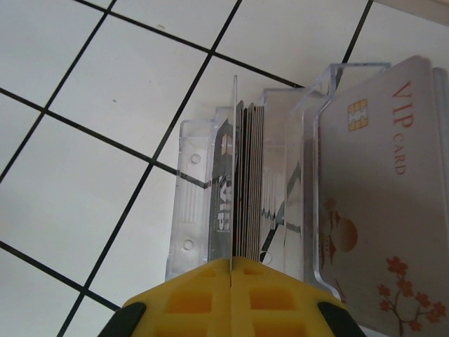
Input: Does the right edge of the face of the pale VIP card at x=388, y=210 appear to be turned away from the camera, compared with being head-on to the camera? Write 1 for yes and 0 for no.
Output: 0
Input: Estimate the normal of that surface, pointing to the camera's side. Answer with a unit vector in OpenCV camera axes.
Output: [-0.88, -0.15, -0.45]
